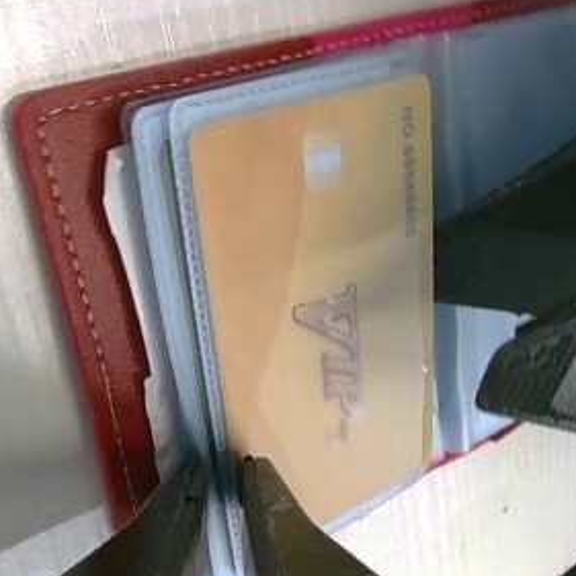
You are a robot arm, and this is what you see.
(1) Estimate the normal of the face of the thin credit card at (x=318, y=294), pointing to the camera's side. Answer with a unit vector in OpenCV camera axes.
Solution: [0.61, 0.18, -0.77]
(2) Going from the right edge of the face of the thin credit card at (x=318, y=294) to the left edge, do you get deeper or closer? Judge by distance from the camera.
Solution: closer
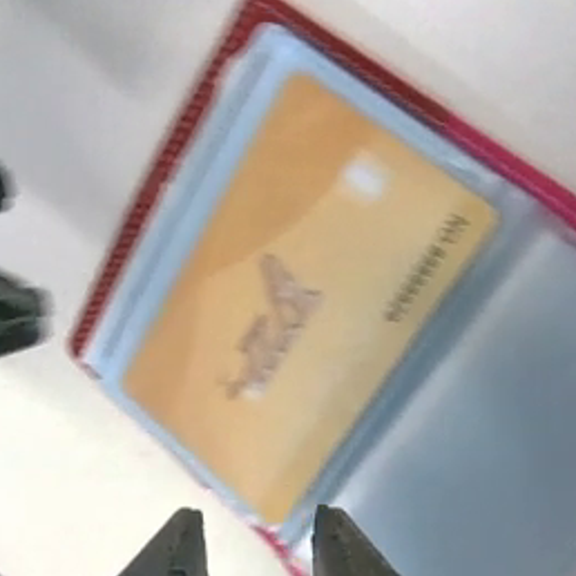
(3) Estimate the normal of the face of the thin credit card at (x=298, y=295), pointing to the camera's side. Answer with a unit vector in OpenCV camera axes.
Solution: [-0.47, 0.03, -0.88]
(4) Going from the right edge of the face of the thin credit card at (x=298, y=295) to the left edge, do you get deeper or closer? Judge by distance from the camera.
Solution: deeper
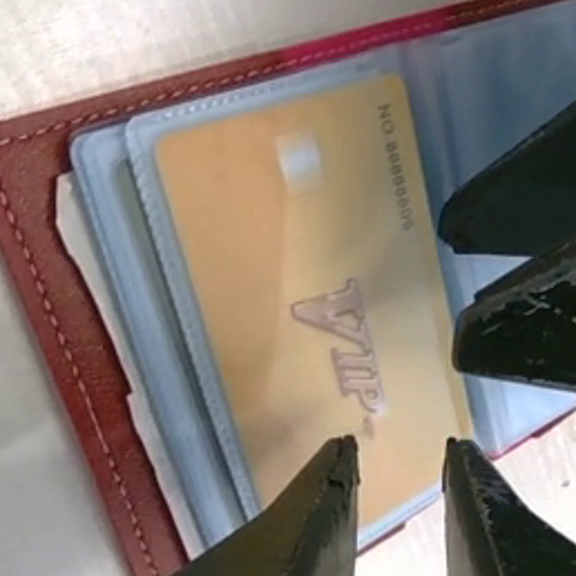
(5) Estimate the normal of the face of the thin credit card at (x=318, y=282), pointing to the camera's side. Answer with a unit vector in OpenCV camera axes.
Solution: [0.52, 0.10, -0.85]
